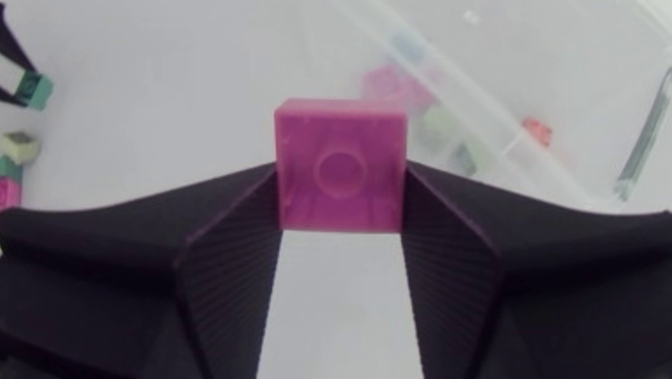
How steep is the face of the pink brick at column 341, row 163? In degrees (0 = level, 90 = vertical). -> 39 deg
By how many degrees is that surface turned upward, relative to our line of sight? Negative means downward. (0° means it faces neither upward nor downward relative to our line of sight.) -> -19
